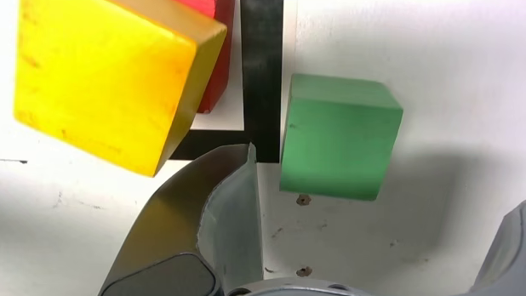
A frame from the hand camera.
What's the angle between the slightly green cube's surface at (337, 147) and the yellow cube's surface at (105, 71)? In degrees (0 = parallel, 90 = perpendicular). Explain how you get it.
Normal (right, down, forward): (-0.11, 0.41, -0.91)
Other normal: (-0.06, 0.41, -0.91)
Result: 3 deg.
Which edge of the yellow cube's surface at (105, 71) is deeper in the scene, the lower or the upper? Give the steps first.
Normal (right, down, forward): (-0.06, 0.41, -0.91)
Result: The lower edge.
